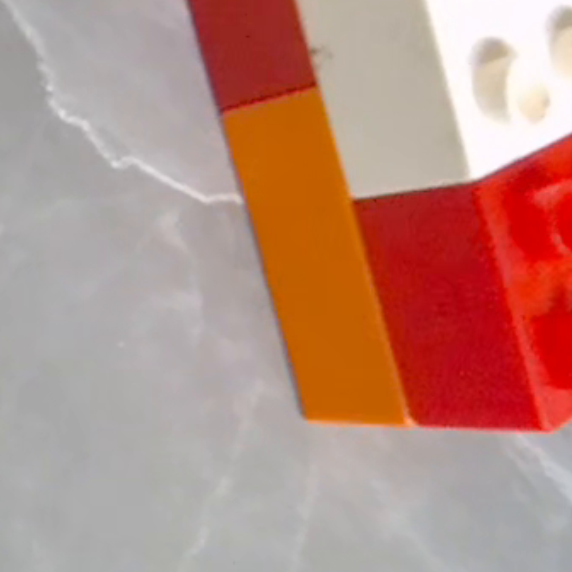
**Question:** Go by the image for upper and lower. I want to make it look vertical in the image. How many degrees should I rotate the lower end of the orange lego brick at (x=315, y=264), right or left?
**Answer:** Turn it 17° left.

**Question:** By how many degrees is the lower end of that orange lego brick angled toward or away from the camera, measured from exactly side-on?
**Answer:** 7° away.

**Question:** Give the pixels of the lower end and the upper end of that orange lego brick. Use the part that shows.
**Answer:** (x=367, y=434) and (x=264, y=97)

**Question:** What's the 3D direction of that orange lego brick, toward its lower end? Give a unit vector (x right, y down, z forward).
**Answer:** [0.29, 0.95, 0.13]

